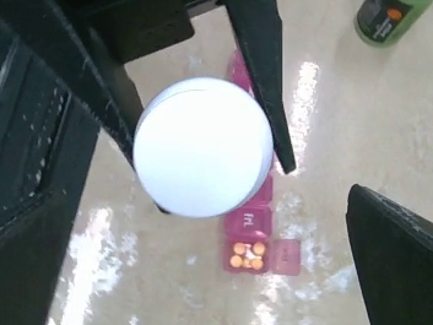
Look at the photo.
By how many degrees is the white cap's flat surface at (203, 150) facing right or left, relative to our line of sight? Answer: Left by 1°.
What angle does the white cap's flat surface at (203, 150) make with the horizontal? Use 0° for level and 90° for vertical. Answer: 21°.
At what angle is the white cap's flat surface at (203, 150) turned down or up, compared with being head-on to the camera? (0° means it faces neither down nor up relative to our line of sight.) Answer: Down by 8°.
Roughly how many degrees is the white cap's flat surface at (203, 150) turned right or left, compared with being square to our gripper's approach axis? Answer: Left by 1°.
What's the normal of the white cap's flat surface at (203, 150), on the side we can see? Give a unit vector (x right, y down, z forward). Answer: [0.00, 0.17, -0.99]
